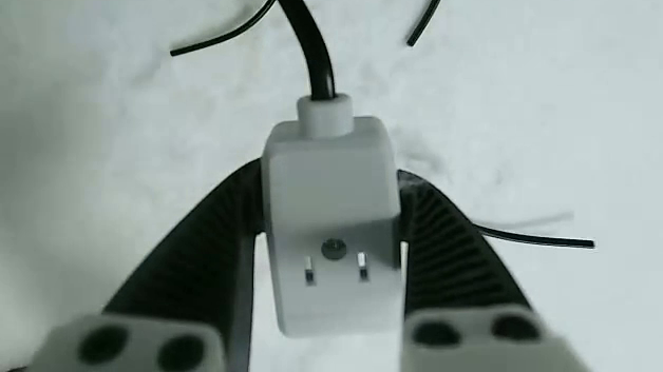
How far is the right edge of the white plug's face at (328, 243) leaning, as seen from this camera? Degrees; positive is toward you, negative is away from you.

1

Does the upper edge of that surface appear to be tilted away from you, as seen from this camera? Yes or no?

no

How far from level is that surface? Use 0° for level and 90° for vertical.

10 degrees

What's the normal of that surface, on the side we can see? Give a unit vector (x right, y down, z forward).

x=-0.01, y=0.28, z=-0.96

